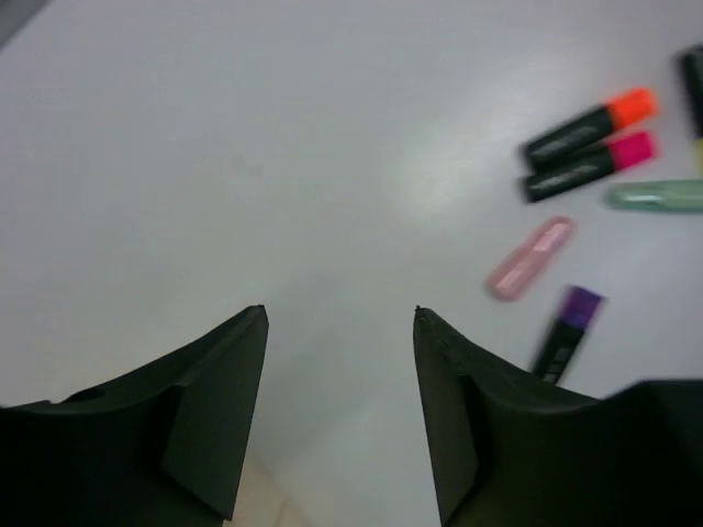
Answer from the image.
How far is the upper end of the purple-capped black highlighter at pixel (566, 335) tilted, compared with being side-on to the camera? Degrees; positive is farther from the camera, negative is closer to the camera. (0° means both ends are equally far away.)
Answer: 0
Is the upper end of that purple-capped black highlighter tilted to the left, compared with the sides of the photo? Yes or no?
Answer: no
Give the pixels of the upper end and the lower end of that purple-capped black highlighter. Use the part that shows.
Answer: (589, 290) and (542, 379)
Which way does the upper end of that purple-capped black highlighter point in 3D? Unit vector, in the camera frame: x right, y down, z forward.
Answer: [0.43, -0.90, -0.07]
